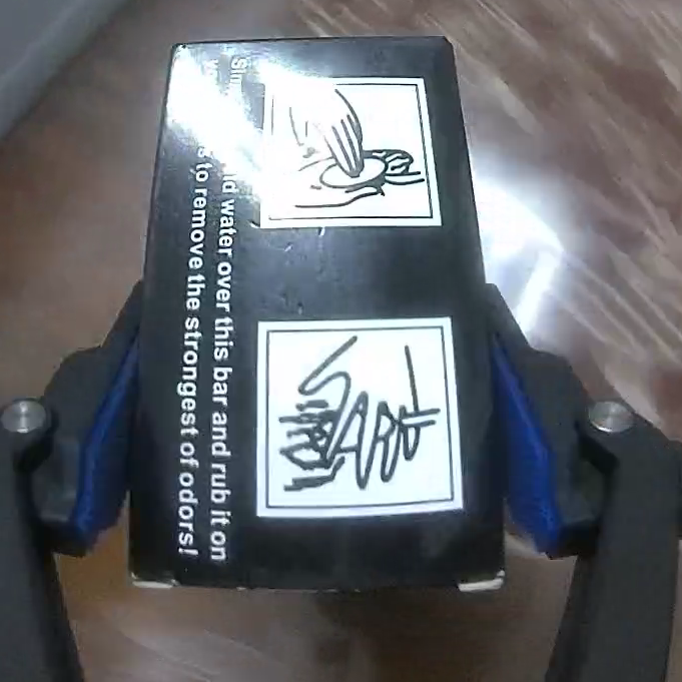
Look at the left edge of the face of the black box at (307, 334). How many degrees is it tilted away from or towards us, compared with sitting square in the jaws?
2° away
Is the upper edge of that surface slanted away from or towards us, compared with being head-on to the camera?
Away
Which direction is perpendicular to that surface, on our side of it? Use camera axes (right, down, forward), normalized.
(0.02, -0.22, -0.98)
